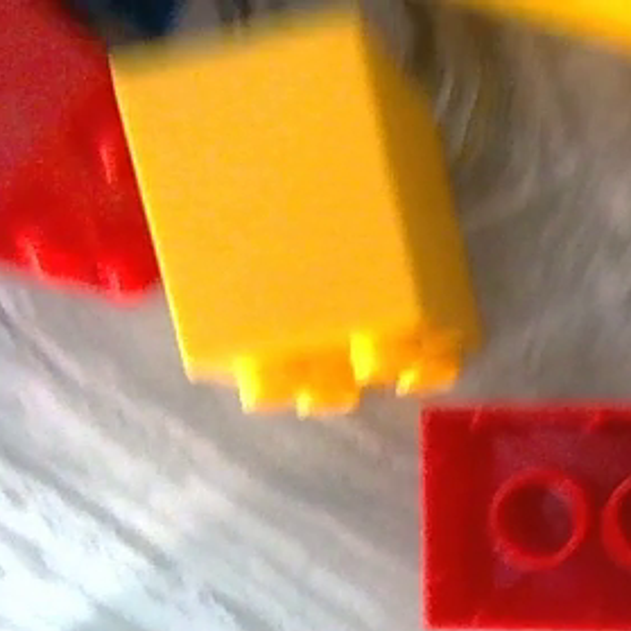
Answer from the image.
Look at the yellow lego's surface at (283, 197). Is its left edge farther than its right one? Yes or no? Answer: yes
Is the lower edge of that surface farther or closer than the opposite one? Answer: closer
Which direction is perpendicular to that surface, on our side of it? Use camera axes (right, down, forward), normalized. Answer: (-0.39, -0.14, -0.91)
